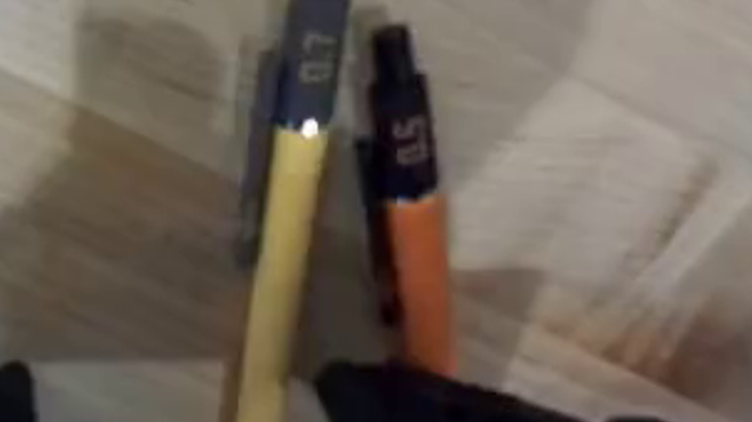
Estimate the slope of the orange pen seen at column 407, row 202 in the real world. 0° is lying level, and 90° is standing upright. 5°.
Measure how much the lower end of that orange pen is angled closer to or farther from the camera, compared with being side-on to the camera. 26° farther from the camera.
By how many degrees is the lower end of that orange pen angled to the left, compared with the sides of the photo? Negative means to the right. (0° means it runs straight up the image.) -7
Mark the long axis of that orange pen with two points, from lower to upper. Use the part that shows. column 427, row 375 and column 387, row 26
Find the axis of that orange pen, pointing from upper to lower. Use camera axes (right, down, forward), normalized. [0.13, 0.89, 0.44]
